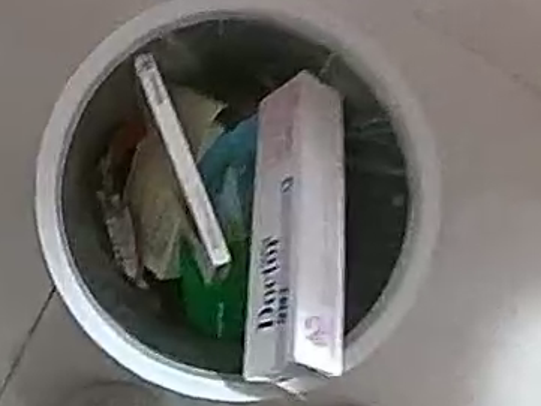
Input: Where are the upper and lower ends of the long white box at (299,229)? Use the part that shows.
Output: (305,72) and (290,386)
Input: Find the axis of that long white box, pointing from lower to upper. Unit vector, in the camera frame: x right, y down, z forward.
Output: x=0.06, y=-0.88, z=0.48
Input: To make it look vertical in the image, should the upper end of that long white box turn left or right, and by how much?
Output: turn it left by 3 degrees
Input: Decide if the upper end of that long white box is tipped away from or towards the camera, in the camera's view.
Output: away
